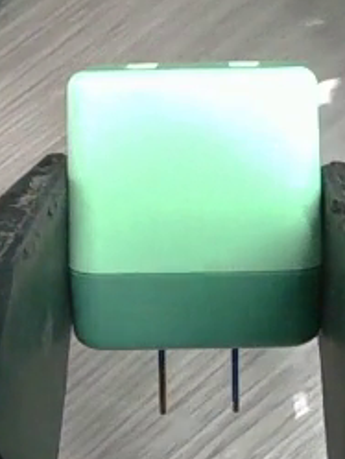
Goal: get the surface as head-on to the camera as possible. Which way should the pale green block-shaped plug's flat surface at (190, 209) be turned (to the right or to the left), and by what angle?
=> Turn it 2 deg to the right.
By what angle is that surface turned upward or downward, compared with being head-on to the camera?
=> 11 deg downward.
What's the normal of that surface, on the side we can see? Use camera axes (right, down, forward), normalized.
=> (-0.06, 0.22, -0.97)
